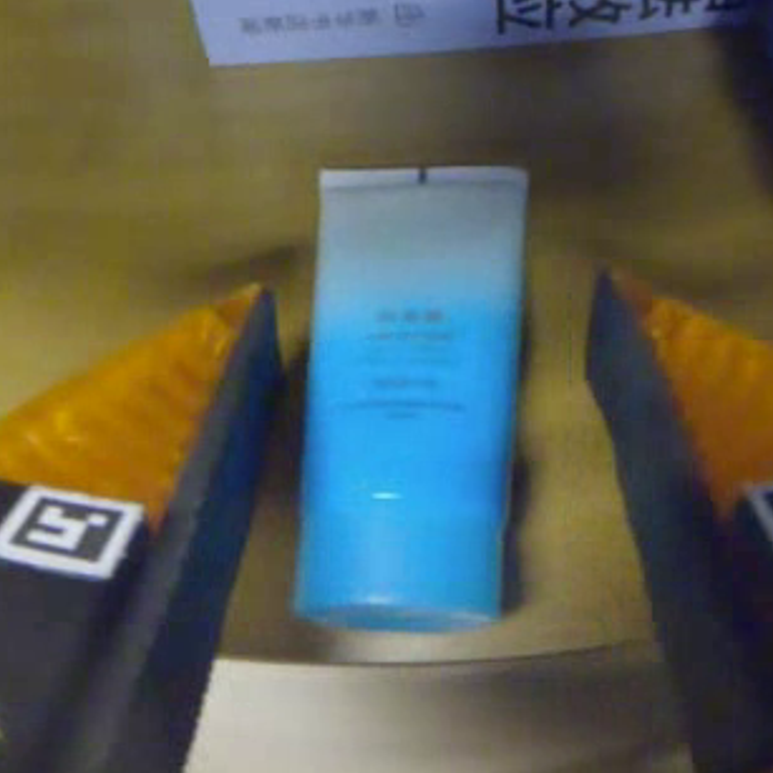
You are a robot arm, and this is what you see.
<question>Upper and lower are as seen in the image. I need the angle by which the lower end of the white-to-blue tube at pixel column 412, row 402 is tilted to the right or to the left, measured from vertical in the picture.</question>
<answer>7° to the left</answer>
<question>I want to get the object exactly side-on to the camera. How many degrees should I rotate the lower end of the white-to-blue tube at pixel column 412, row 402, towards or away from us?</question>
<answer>turn it 27° away from us</answer>
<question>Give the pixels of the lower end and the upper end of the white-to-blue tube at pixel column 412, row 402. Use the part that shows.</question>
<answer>column 382, row 630 and column 440, row 166</answer>
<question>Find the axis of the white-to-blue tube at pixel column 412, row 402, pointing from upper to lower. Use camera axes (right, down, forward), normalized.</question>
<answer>(-0.11, 0.90, -0.43)</answer>
